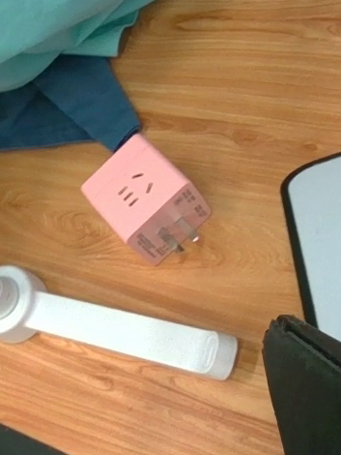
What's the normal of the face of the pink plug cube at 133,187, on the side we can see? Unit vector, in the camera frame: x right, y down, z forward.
[-0.33, -0.35, -0.88]
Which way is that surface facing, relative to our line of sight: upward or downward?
Up
